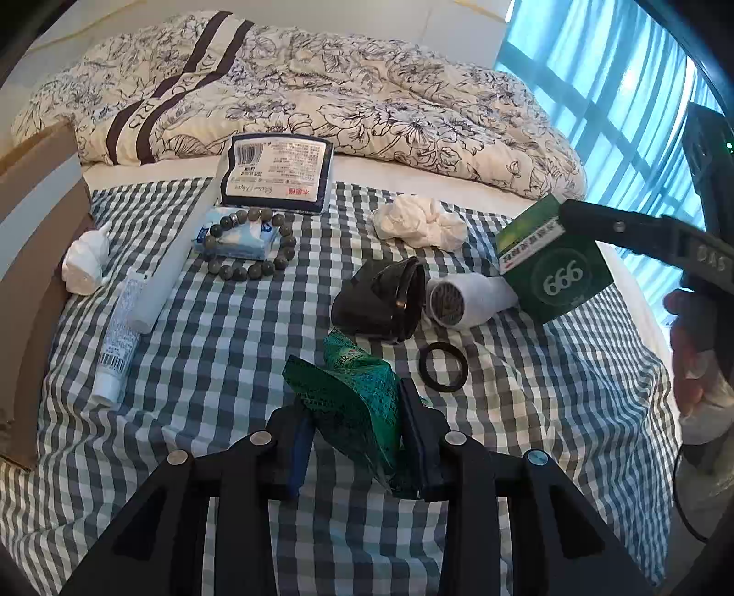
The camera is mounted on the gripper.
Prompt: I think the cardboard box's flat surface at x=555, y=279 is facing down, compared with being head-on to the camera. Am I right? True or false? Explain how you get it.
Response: Normal (right, down, forward): (-0.42, 0.73, -0.54)
Result: true

